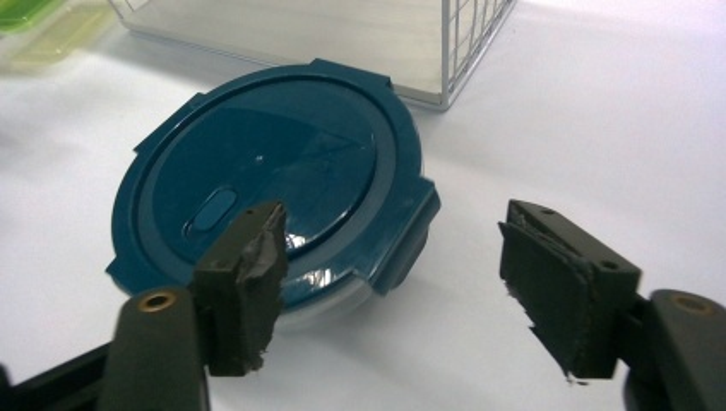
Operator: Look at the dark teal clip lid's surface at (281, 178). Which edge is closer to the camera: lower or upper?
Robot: Lower
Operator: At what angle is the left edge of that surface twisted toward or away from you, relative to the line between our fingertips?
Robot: Away by 10°
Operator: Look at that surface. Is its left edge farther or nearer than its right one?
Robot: Farther
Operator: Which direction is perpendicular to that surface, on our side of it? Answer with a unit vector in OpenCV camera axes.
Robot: (-0.16, -0.56, -0.81)
